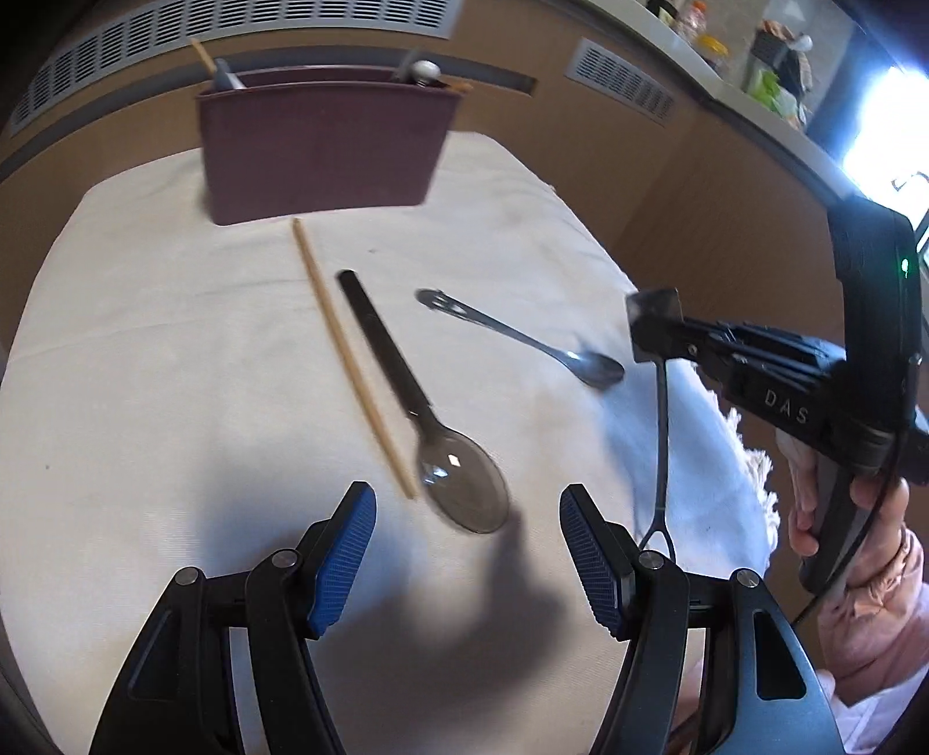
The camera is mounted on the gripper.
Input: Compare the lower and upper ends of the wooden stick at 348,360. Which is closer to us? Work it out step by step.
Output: Ends: lower 413,498; upper 294,218
Axis, upper to lower (right, down, forward): [0.48, 0.79, -0.37]
Result: the lower end
